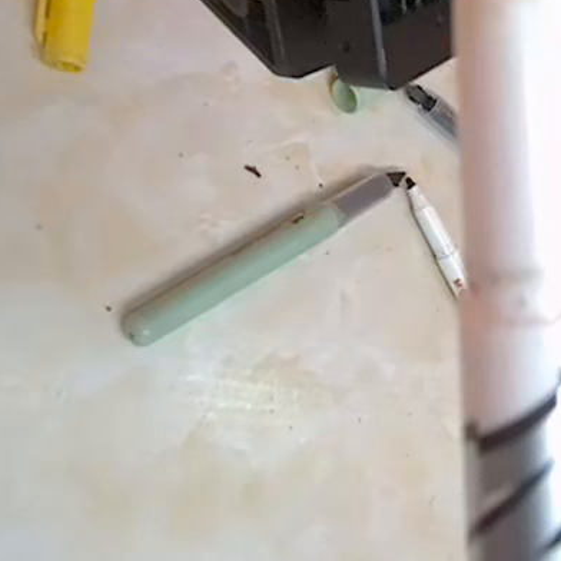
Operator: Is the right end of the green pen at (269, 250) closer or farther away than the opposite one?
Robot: Farther away
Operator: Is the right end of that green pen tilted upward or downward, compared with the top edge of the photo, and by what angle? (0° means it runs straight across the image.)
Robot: Upward by 31 degrees
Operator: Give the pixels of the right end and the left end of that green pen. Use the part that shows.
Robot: (402, 171) and (125, 335)
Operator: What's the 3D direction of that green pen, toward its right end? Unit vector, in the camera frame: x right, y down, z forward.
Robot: [0.74, -0.44, 0.50]
